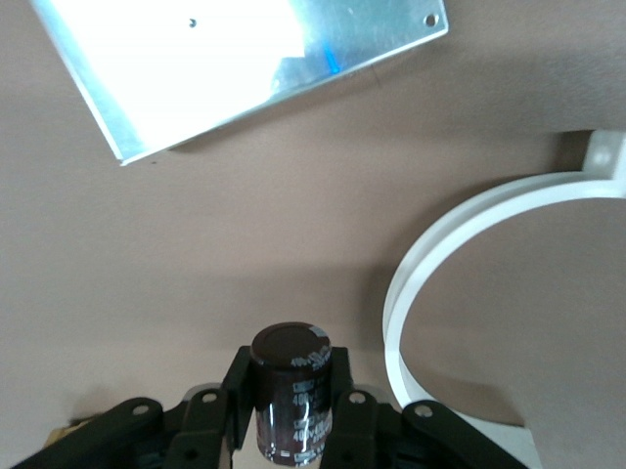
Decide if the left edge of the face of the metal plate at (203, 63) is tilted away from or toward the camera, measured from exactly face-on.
Away.
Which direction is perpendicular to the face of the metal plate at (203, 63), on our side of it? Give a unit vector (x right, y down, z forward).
[-0.09, 0.39, -0.91]
